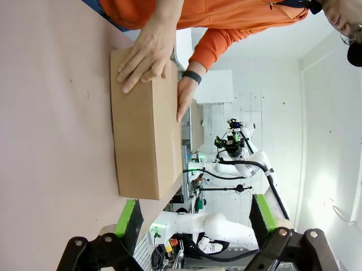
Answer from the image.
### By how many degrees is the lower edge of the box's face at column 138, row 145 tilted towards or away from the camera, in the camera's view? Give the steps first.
Normal (right, down, forward): x=-0.18, y=0.13, z=-0.97
Result: Away by 11°.

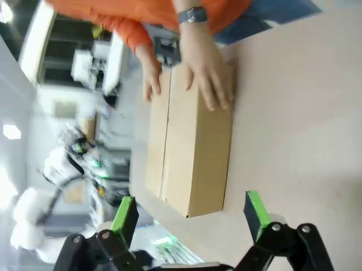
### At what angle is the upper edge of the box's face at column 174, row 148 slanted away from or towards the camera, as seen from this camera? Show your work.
Normal (right, down, forward): x=-0.85, y=-0.05, z=-0.52
Result: Away by 2°.

